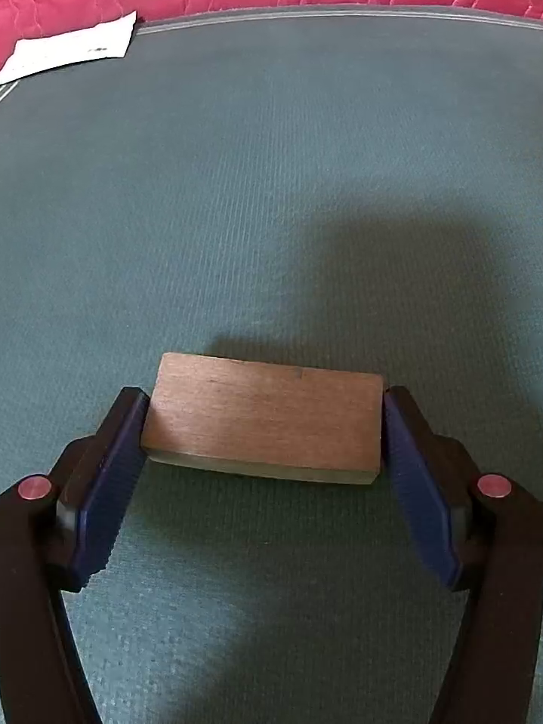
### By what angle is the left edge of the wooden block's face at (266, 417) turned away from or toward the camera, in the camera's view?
Away from the camera by 2 degrees.

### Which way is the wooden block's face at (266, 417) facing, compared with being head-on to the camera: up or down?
Up.

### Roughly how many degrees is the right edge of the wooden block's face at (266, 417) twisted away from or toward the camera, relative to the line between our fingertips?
Toward the camera by 3 degrees.

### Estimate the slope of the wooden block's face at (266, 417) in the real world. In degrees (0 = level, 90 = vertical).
7 degrees.

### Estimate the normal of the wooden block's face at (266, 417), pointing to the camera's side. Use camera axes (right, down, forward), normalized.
x=-0.02, y=-0.42, z=-0.91

